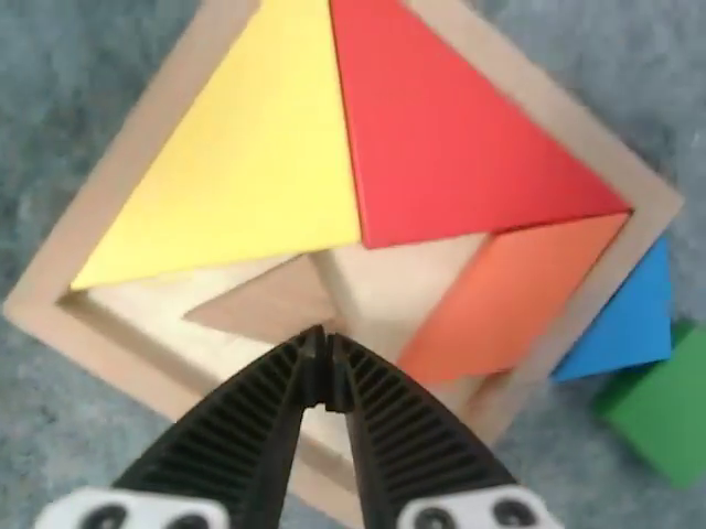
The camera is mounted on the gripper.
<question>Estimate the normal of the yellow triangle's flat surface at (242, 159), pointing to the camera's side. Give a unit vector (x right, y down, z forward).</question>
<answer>[0.07, 0.16, -0.98]</answer>
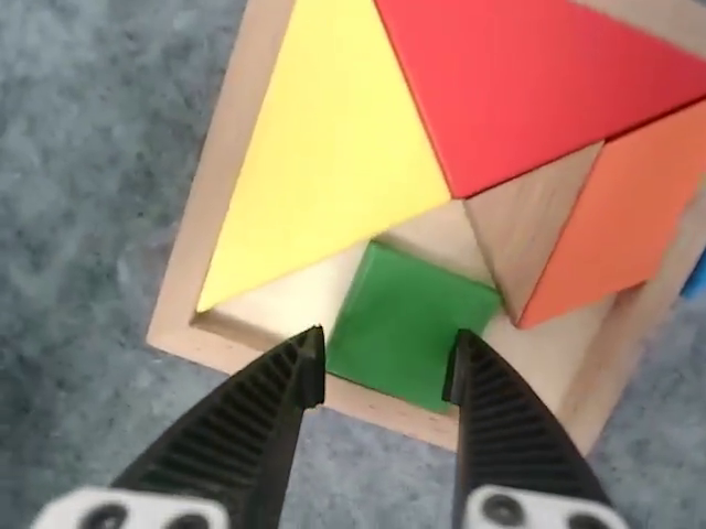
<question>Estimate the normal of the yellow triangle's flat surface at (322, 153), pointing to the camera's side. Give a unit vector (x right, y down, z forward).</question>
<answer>[-0.05, 0.23, -0.97]</answer>
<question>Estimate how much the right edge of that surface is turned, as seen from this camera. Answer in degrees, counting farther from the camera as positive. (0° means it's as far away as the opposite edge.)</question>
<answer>-6</answer>
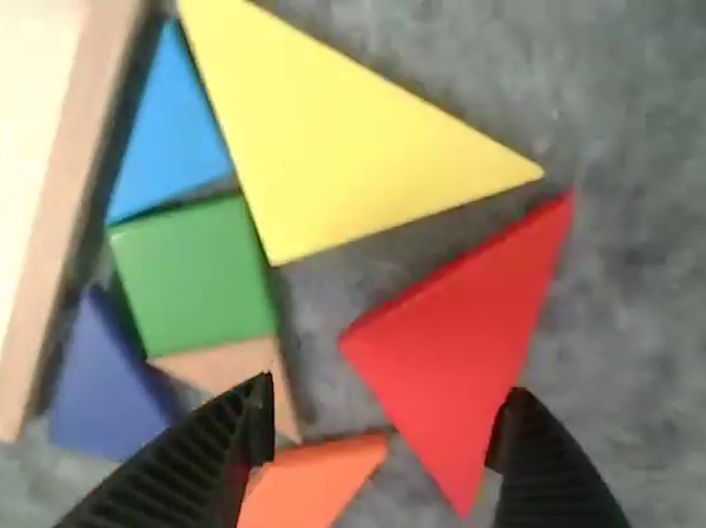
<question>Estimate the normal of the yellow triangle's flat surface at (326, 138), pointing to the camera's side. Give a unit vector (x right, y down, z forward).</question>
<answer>[0.10, 0.28, -0.95]</answer>
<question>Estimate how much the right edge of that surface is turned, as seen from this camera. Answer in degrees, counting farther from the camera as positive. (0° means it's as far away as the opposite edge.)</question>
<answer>3</answer>
